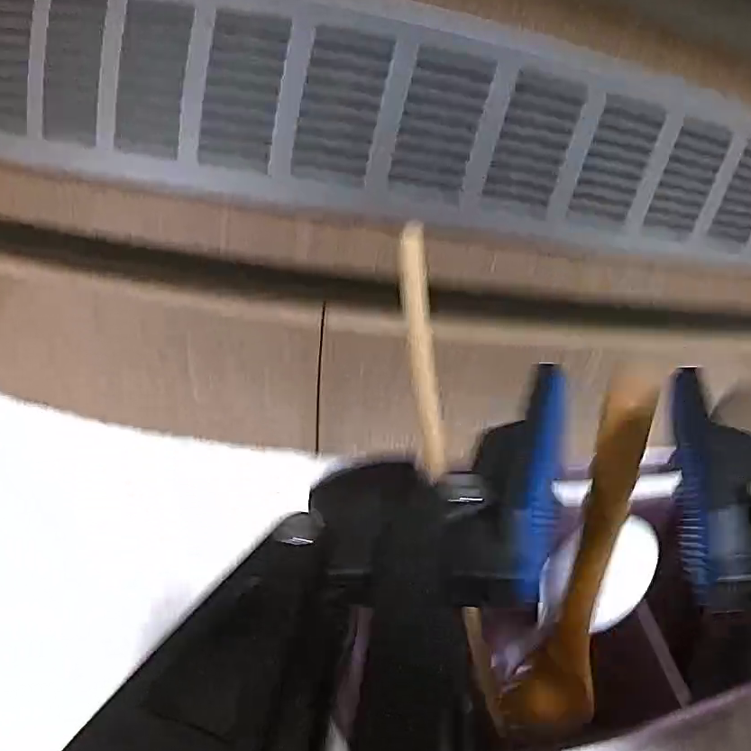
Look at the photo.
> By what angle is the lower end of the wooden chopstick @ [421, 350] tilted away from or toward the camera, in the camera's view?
Away by 8 deg.
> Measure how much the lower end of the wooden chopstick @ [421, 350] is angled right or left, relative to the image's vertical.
Right by 7 deg.
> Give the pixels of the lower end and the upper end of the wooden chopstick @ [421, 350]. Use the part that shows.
[439, 477] and [410, 222]
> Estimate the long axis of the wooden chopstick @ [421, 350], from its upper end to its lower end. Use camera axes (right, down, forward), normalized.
(0.11, 0.98, 0.17)
